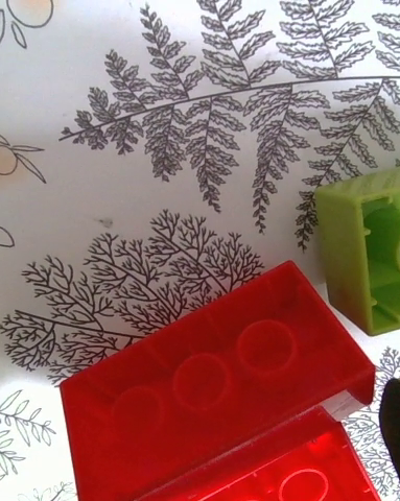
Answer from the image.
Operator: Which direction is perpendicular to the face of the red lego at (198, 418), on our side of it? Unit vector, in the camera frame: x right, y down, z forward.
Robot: [-0.19, -0.56, -0.81]
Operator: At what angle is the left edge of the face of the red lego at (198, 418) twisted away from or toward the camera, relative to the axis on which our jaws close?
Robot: 12° away
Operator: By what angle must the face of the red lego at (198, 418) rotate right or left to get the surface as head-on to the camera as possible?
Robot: turn it 11° right
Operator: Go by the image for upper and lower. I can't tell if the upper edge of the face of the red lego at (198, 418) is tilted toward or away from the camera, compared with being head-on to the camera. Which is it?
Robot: away
